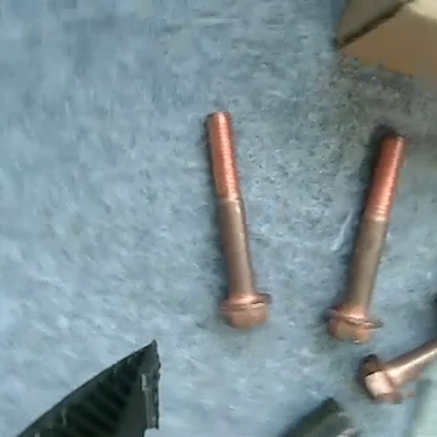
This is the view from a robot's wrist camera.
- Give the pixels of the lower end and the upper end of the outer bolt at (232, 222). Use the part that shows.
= (248, 328) and (215, 112)
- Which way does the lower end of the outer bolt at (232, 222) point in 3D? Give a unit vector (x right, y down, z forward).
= (0.16, 0.98, 0.08)
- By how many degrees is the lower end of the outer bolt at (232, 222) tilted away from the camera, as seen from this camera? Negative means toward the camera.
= 6
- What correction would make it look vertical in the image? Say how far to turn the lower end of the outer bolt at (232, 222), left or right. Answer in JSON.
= {"turn": "left", "degrees": 9}
